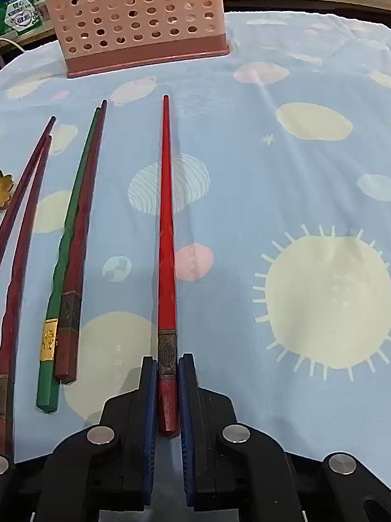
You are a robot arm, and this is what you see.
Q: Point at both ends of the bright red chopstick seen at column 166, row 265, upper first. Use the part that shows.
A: column 165, row 95 and column 168, row 435
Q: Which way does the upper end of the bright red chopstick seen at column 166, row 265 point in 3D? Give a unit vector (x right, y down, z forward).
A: (-0.05, -0.80, 0.60)
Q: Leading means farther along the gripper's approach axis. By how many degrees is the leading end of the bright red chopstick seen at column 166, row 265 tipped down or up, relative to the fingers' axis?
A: up by 42°
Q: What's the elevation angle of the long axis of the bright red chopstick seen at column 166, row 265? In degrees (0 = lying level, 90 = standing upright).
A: 0°
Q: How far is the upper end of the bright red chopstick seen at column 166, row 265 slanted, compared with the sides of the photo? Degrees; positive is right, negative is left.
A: 0
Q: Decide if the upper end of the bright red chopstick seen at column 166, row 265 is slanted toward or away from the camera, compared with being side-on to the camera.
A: away
